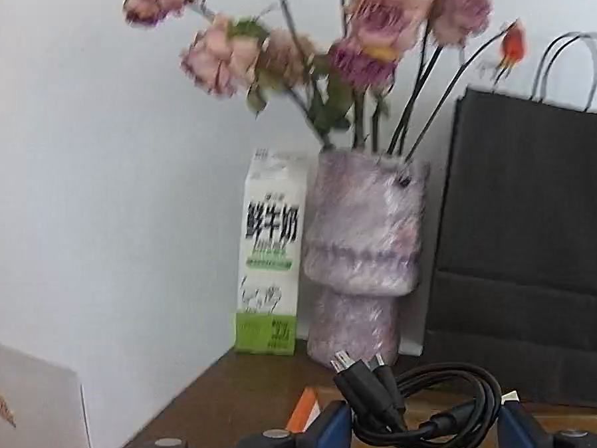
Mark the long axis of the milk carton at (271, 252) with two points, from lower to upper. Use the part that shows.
(266, 353) and (280, 151)

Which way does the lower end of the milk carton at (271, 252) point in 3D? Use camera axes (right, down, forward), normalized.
(-0.08, 0.99, 0.08)

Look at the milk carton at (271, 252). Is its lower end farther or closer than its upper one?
Farther

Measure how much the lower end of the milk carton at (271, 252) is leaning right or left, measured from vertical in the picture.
4 degrees left

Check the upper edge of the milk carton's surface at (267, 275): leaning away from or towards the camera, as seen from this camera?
Towards

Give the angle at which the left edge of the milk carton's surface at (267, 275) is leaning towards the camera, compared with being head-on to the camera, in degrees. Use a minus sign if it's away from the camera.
-6

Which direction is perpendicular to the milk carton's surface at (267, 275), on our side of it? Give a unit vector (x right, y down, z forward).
(-0.04, 0.09, -1.00)

